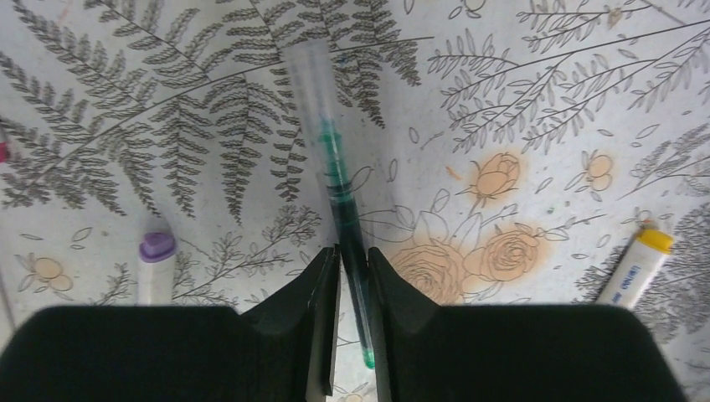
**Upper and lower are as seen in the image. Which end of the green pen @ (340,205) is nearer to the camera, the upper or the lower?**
The upper end

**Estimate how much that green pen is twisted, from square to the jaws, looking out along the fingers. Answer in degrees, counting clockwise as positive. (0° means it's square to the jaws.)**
-13

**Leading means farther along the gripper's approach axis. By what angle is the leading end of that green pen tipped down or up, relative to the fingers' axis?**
61 degrees up

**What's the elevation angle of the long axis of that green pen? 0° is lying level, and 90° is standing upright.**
2 degrees

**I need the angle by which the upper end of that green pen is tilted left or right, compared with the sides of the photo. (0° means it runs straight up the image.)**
13 degrees left

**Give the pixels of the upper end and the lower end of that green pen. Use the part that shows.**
(304,42) and (376,367)

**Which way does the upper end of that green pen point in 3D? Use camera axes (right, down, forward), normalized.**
(-0.19, -0.92, -0.35)

